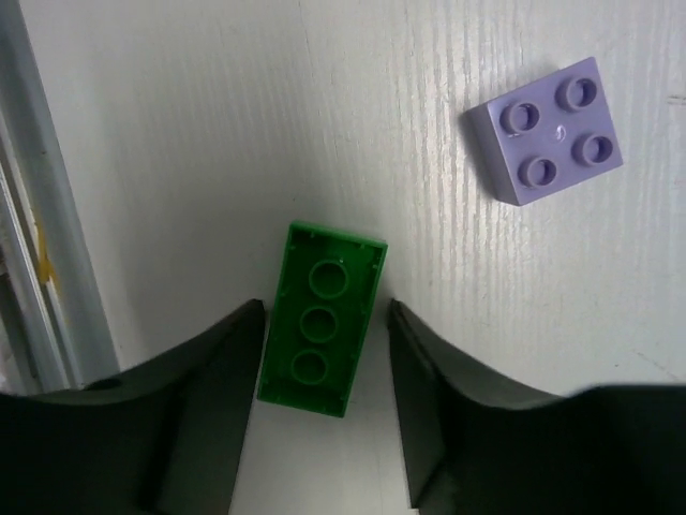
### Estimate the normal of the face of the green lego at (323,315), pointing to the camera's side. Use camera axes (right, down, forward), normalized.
[-0.02, 0.22, -0.98]

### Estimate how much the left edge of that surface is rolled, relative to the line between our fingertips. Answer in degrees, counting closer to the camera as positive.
-1

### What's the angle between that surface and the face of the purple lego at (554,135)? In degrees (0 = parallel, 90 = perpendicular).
1 deg

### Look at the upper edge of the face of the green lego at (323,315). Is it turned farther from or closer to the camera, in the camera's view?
Closer to the camera

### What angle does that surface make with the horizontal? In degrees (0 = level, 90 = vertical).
1 deg

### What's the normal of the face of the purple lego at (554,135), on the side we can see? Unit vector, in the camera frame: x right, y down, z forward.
[-0.03, 0.21, -0.98]

